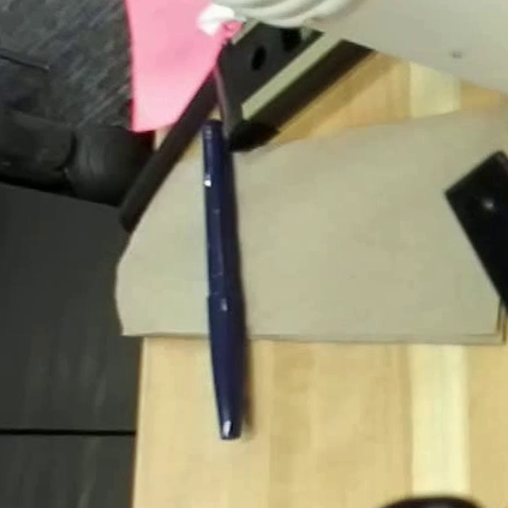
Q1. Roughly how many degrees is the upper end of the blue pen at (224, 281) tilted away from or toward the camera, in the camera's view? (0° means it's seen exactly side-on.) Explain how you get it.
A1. Ends: upper (216, 120); lower (233, 438)
Axis, lower to upper (right, down, forward): [-0.04, -0.91, 0.40]
Result: 23 degrees away

